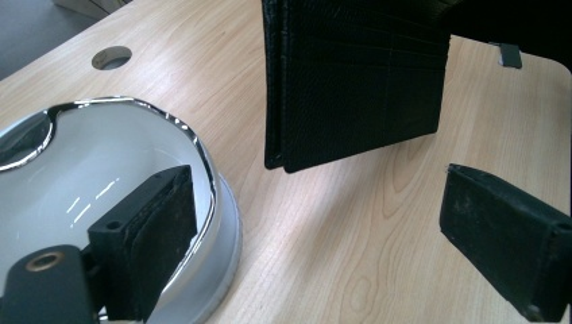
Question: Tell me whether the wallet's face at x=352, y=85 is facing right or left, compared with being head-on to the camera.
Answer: right

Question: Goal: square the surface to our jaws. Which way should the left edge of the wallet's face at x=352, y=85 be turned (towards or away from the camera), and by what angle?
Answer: turn it away from the camera by 42 deg

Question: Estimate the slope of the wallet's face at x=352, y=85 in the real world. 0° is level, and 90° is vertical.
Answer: 63 deg

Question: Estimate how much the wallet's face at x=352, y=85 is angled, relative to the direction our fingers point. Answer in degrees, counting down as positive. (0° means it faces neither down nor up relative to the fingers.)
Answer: 0

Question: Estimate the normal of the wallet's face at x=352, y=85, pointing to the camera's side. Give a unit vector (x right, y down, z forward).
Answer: (0.67, 0.22, -0.71)

